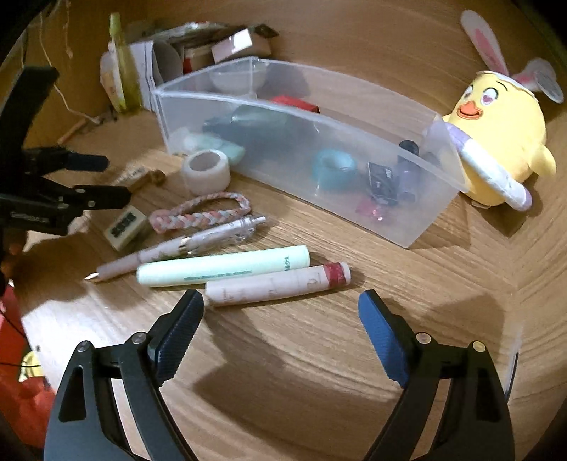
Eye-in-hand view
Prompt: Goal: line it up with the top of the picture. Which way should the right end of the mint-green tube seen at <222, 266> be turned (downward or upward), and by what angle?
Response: turn it 8 degrees down

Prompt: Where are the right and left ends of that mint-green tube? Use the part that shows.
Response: <309, 253> and <137, 277>

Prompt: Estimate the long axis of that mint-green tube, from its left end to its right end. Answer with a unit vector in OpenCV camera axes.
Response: [0.98, -0.14, 0.16]

